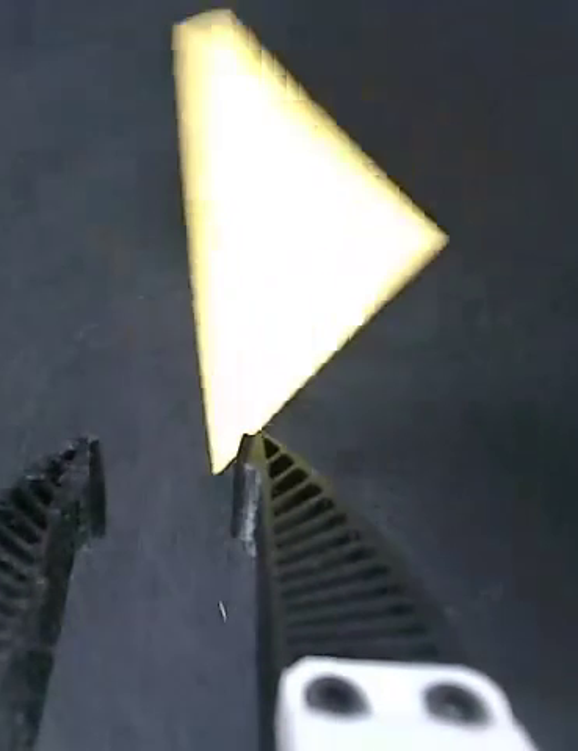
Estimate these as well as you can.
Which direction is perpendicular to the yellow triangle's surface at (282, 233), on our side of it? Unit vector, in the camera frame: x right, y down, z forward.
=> (0.09, 0.28, -0.96)
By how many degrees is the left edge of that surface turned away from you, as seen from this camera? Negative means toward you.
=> -5
